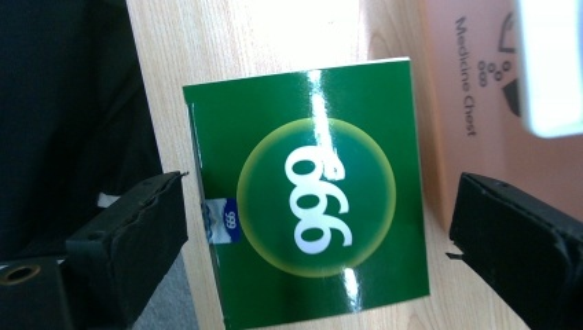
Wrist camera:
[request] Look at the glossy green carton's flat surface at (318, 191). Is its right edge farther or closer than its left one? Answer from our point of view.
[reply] Farther
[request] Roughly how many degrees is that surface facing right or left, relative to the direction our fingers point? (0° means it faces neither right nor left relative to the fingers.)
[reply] Right by 4 degrees
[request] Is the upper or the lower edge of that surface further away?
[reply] Lower
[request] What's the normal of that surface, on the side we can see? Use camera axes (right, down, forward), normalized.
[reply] (0.08, 0.10, -0.99)
